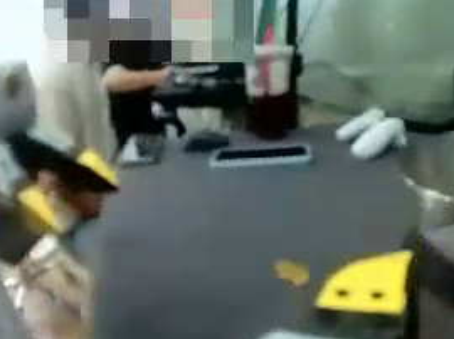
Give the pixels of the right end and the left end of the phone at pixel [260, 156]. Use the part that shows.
[311, 153] and [210, 158]

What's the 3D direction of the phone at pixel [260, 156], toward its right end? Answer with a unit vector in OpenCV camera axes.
x=0.97, y=-0.07, z=-0.22

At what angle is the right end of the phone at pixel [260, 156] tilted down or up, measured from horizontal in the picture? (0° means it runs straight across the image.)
3 degrees up

